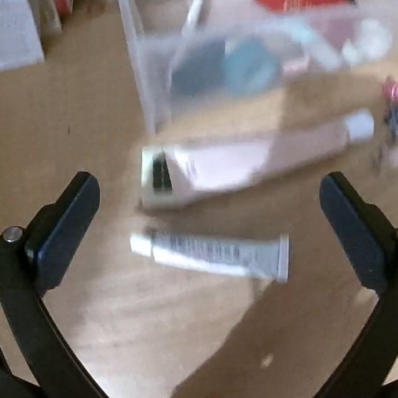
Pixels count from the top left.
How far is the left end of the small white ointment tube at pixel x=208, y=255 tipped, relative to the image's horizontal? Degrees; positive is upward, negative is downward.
8
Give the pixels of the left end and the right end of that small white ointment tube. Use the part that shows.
x=129, y=240 and x=288, y=261
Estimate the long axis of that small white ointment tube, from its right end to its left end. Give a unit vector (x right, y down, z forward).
(-0.99, -0.15, 0.04)
